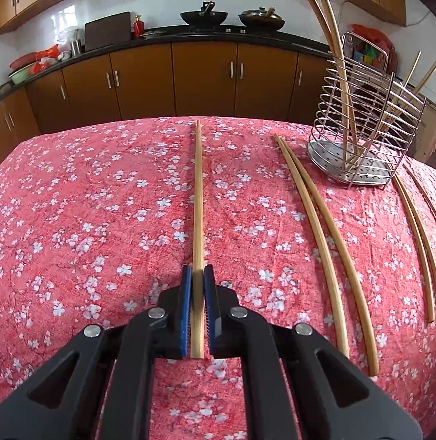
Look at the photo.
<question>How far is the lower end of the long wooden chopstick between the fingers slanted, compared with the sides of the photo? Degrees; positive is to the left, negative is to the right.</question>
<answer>0</answer>
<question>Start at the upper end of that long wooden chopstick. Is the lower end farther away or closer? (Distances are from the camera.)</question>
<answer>closer</answer>
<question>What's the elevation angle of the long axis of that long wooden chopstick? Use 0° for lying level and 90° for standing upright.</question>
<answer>0 degrees</answer>
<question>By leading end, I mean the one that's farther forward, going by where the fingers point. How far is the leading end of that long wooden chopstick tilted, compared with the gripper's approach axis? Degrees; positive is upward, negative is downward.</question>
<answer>35</answer>
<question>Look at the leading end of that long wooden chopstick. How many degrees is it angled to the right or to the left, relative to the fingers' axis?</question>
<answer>1 degree right</answer>
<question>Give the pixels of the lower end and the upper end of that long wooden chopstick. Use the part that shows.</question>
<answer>(197, 358) and (198, 120)</answer>
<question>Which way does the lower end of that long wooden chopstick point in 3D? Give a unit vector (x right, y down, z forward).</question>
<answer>[0.06, 0.77, -0.63]</answer>
